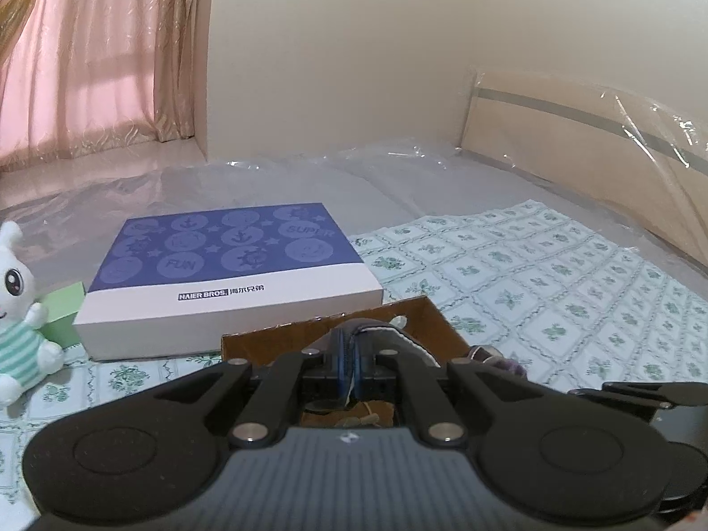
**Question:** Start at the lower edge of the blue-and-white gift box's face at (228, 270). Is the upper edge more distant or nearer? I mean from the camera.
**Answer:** More distant.

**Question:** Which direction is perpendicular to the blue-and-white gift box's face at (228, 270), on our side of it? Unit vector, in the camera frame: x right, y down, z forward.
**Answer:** x=0.08, y=-0.85, z=-0.53

